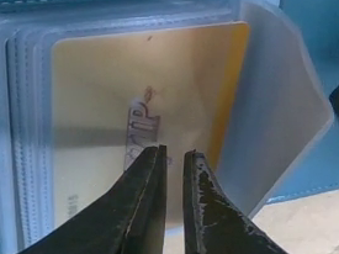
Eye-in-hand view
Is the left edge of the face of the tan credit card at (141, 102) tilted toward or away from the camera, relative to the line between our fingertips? toward
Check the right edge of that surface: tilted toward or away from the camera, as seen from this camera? away
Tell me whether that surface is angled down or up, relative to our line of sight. down
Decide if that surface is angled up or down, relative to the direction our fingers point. up
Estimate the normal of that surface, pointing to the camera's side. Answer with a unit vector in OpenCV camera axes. x=0.33, y=0.66, z=-0.68
